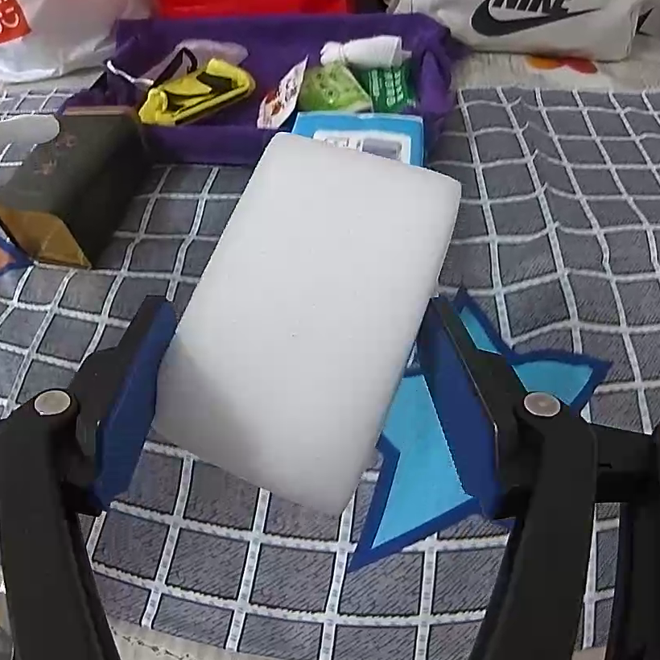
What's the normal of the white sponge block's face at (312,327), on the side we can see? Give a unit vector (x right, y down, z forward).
(-0.05, -0.13, -0.99)
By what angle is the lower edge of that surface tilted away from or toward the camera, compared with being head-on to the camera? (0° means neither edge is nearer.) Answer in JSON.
{"direction": "toward", "degrees": 8}
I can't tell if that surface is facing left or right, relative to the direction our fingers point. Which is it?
left
